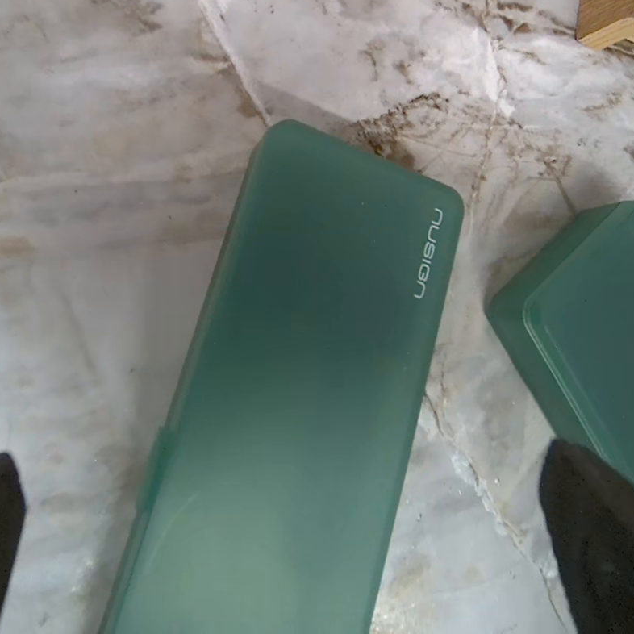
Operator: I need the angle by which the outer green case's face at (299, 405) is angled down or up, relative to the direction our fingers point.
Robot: Up by 38°
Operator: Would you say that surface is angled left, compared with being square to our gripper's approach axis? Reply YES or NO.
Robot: NO
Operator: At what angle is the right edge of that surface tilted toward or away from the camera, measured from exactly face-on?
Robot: Away by 18°
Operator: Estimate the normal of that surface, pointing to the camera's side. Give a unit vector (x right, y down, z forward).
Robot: [0.33, 0.05, -0.94]
